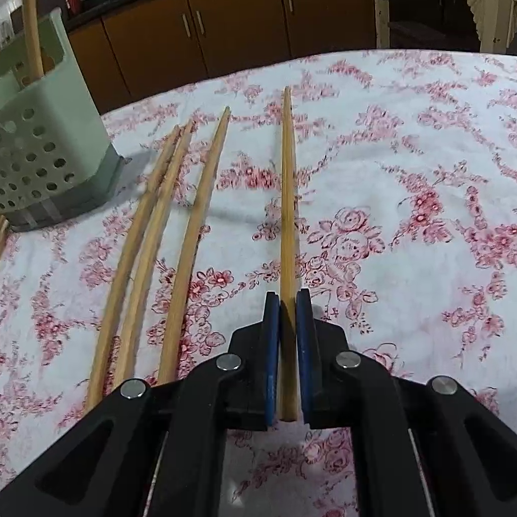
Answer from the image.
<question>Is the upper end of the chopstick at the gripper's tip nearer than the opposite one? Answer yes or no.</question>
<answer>no</answer>
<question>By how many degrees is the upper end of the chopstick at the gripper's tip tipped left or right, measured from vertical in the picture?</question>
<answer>0°</answer>
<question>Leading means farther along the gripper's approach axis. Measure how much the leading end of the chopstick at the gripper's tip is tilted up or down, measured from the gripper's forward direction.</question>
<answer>up by 32°</answer>
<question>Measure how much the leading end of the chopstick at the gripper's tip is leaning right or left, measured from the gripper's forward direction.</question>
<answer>0°</answer>
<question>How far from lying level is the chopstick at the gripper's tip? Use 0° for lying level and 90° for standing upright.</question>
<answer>2°</answer>
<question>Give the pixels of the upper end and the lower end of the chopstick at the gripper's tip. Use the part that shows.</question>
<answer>(288, 86) and (288, 421)</answer>
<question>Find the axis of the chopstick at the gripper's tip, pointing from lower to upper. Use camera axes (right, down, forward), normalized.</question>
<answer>[0.06, -0.81, 0.59]</answer>
